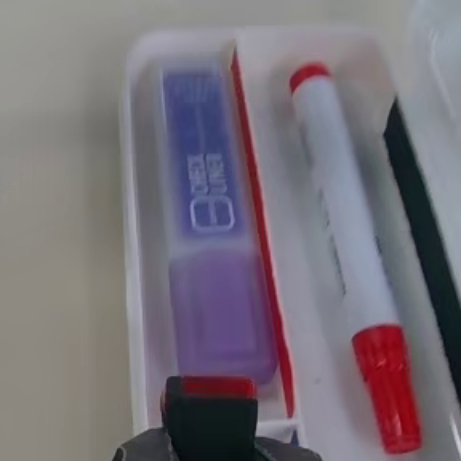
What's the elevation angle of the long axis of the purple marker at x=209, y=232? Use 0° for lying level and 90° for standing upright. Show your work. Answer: Ends: upper x=190, y=60; lower x=227, y=388
Axis, lower to upper (right, down, forward): (-0.12, -0.80, 0.59)
Up: (0.10, -0.59, -0.80)
Result: 0°.
